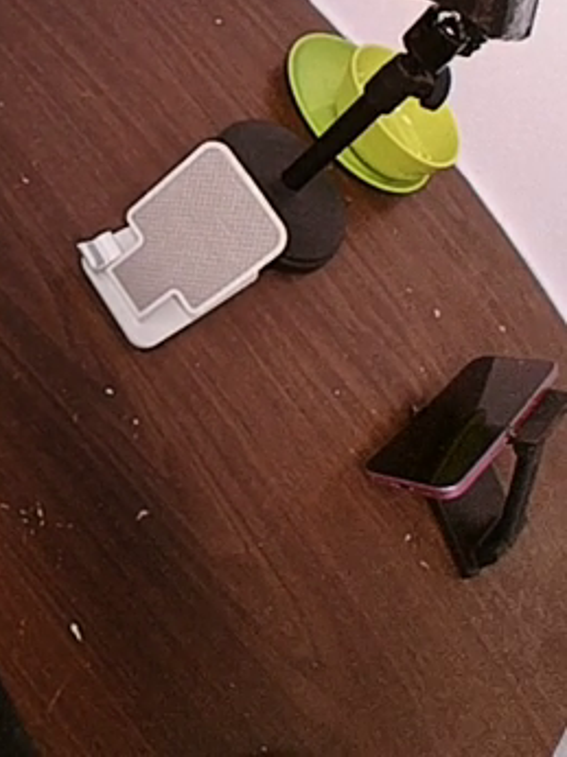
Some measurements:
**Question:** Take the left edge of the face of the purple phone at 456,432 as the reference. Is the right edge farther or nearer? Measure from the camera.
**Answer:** Nearer.

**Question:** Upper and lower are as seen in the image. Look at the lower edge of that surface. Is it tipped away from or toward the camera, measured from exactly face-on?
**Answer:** Toward.

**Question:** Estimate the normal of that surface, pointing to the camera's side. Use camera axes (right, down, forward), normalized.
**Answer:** x=-0.25, y=-0.89, z=-0.38

